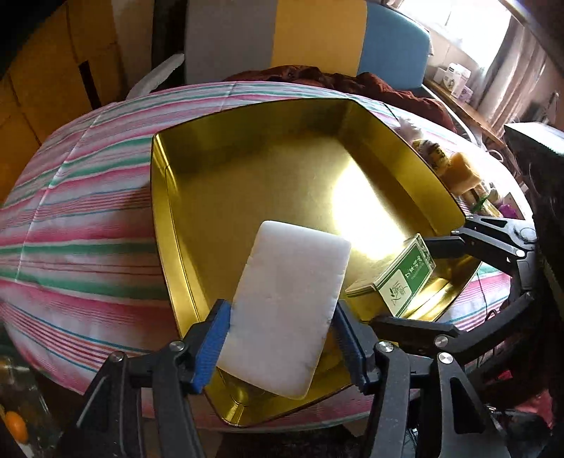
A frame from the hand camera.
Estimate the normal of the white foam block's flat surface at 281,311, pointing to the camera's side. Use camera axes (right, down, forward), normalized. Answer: (-0.17, -0.41, -0.89)
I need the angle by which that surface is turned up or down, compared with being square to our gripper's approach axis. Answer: up by 36°
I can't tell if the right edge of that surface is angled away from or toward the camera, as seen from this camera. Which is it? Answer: toward
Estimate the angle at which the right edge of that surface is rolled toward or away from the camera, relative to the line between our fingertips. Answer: toward by 11°
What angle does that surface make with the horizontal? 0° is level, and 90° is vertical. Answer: 16°
